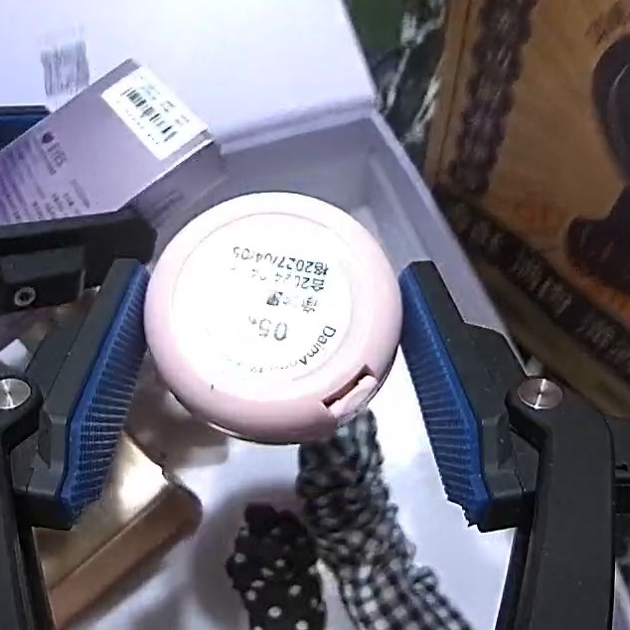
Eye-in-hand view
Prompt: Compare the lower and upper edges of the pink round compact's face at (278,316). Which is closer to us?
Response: lower

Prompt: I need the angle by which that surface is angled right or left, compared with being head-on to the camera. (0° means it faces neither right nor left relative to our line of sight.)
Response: 3° left

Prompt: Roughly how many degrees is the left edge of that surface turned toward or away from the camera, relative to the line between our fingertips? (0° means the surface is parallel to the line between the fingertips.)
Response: 4° away

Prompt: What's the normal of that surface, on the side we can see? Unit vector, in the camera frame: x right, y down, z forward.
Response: (0.00, -0.29, -0.96)

